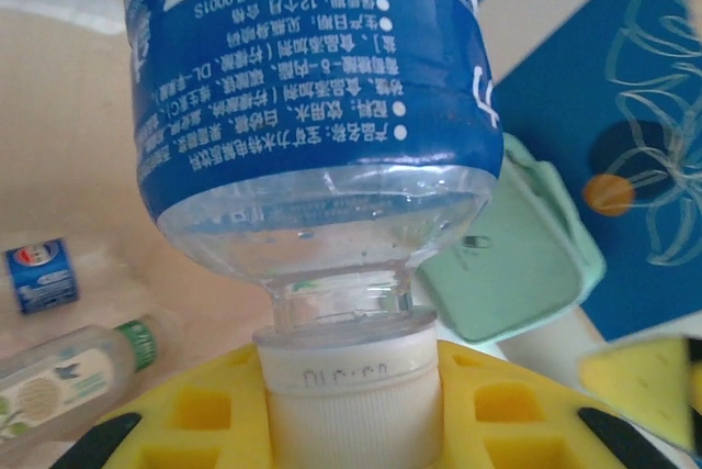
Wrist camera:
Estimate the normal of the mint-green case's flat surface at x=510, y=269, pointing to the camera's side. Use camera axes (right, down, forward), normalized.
[-0.67, 0.27, -0.69]
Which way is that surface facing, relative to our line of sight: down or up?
Down.
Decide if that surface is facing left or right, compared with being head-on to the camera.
Left.
